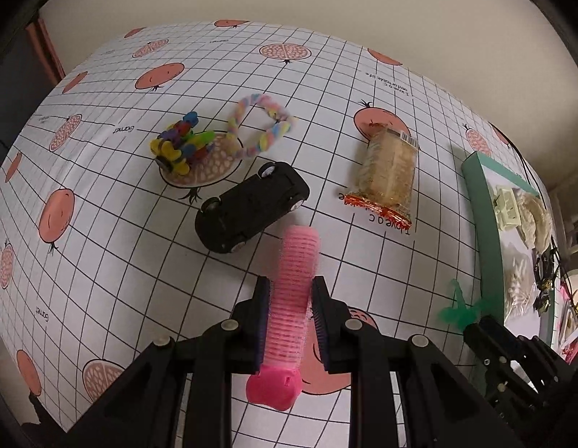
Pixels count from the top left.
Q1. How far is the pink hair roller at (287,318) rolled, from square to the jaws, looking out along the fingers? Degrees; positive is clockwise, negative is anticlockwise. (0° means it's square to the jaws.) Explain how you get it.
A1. Ends: upper (300,225); lower (273,409)
Axis, lower to upper (right, down, forward): x=0.14, y=-0.91, z=0.39
Fingers: x=-0.02, y=-0.25, z=0.97
Result: 10

